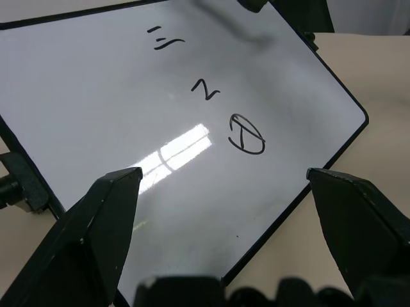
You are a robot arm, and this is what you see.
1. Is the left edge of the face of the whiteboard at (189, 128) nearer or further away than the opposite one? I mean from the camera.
nearer
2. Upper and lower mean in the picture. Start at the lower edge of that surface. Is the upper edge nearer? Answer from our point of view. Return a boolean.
false
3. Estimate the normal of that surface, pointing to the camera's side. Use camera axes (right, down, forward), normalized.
x=0.38, y=-0.39, z=-0.84
